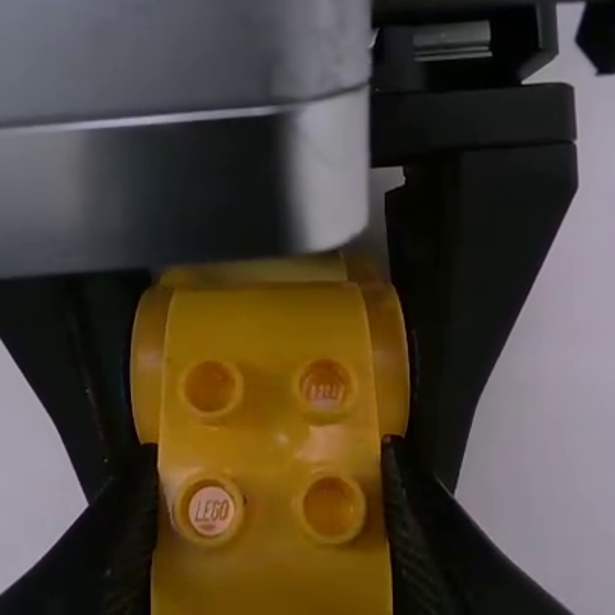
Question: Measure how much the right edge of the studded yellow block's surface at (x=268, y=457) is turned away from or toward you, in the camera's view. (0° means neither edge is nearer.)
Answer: 0 degrees.

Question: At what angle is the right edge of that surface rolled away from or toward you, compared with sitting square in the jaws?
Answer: 0 degrees.

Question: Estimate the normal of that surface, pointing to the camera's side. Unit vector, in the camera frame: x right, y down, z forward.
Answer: x=0.05, y=-0.27, z=-0.96

